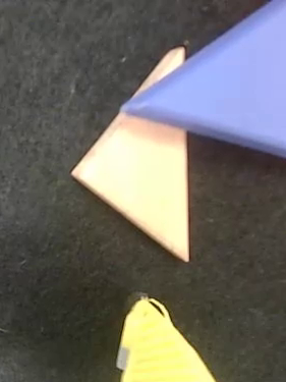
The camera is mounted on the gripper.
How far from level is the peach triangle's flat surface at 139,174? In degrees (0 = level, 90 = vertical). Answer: 2 degrees.
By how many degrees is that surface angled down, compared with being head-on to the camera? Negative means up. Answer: 7
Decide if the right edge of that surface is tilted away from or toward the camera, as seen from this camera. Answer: Away.
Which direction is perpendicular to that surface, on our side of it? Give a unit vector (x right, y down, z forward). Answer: x=0.33, y=0.15, z=-0.93
